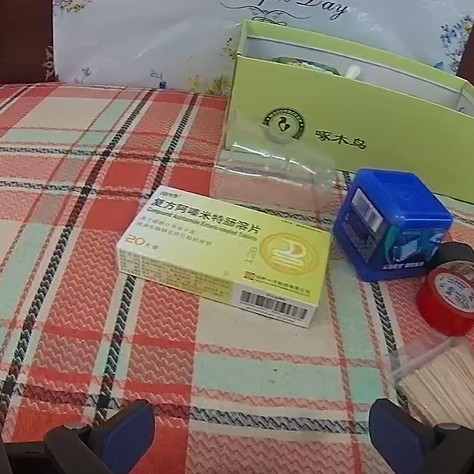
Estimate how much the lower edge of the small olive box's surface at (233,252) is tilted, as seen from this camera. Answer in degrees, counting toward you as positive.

46

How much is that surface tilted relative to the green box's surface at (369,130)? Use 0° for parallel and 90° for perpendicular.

89°

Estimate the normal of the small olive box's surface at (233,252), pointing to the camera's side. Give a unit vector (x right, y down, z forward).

[0.14, -0.74, -0.66]

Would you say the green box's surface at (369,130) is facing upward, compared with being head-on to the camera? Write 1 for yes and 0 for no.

0

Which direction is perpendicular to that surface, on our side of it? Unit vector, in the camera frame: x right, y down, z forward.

[-0.05, 0.68, -0.74]

